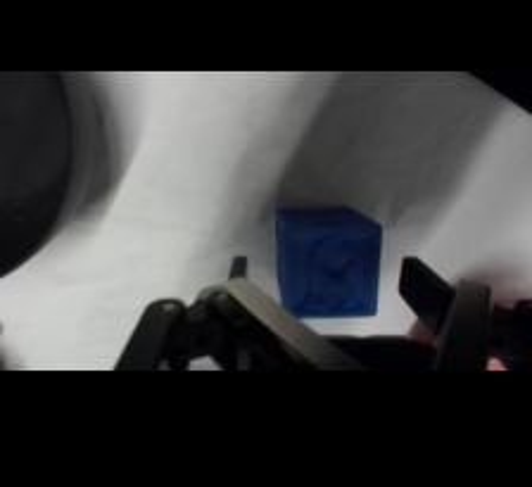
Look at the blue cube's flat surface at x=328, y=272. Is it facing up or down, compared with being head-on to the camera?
down
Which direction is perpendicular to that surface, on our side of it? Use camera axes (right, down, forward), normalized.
[0.02, 0.27, -0.96]
